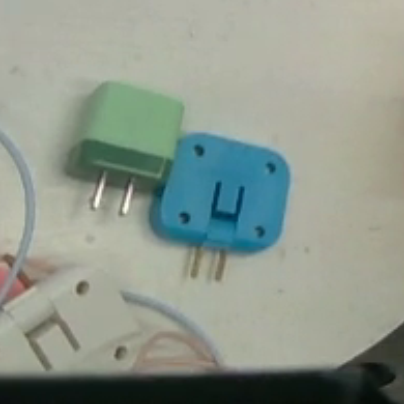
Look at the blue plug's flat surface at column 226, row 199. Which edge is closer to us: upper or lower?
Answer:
lower
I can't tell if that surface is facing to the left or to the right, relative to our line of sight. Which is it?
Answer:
right
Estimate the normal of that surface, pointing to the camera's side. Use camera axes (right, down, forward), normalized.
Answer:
x=0.37, y=-0.16, z=-0.92
